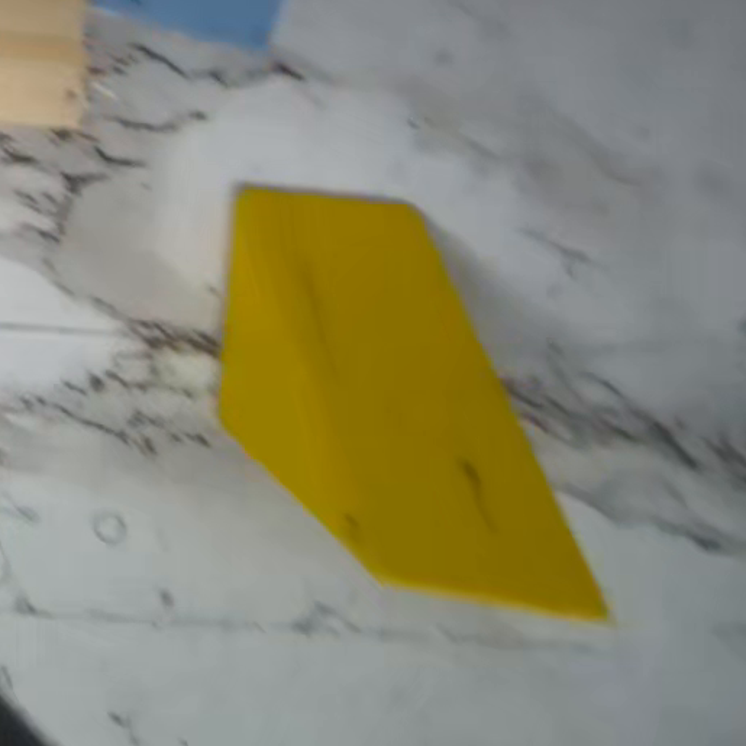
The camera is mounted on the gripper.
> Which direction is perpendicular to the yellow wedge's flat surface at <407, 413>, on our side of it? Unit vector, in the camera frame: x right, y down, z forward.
(0.47, -0.41, -0.78)
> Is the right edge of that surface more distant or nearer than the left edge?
more distant
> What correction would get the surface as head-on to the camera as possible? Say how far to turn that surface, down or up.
turn it 26 degrees down
